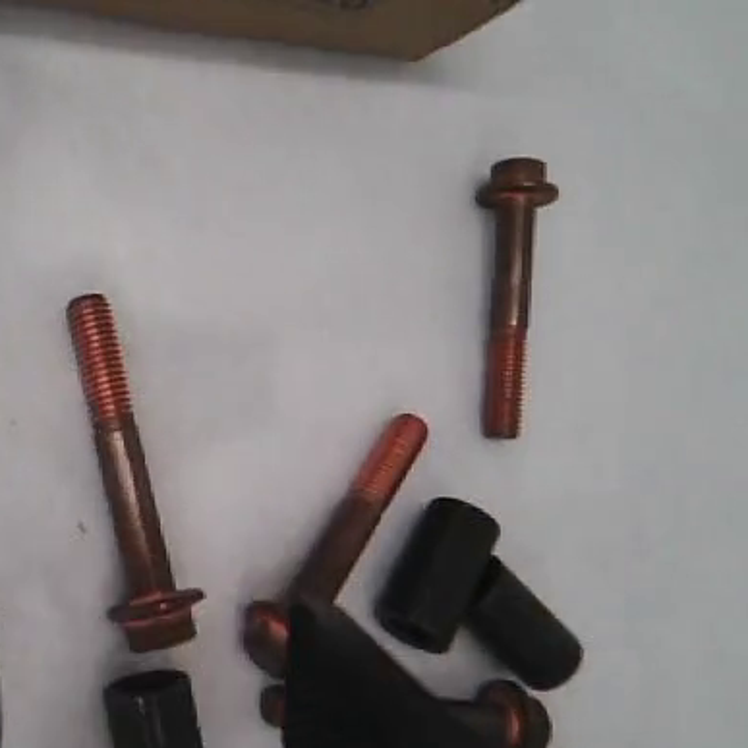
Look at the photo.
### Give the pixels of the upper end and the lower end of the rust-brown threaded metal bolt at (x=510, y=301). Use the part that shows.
(x=521, y=158) and (x=501, y=438)

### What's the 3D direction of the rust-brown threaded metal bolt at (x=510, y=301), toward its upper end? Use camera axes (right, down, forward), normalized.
[0.07, -0.99, 0.13]

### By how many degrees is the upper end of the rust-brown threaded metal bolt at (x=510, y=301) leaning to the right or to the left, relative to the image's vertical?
Right by 4°.

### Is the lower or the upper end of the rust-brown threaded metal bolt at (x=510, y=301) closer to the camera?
Lower.

